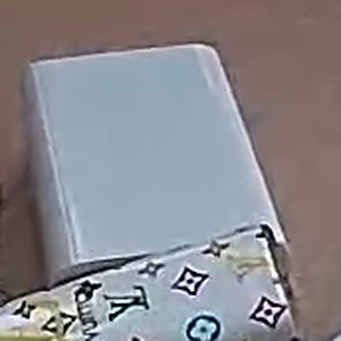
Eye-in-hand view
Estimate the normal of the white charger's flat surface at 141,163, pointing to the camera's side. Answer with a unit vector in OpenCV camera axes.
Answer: [0.03, -0.71, -0.70]
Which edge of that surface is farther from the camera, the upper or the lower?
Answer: Upper.
